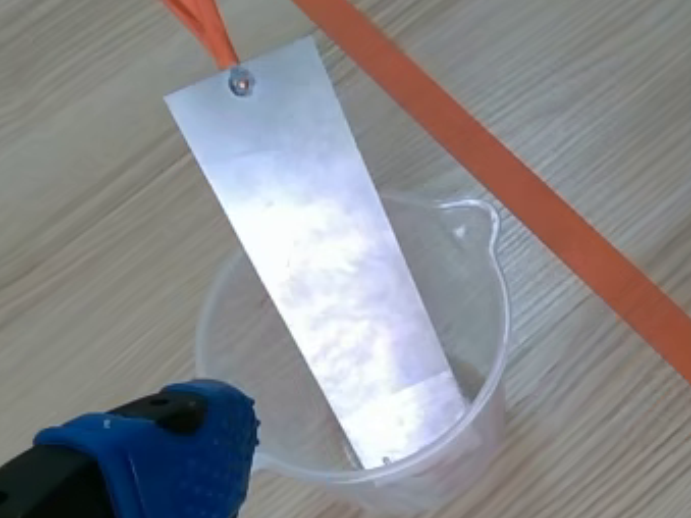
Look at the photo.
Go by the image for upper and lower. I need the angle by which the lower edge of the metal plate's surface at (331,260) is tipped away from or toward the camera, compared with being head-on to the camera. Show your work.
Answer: Normal (right, down, forward): (0.05, 0.35, -0.94)
Result: 20 degrees away from the camera
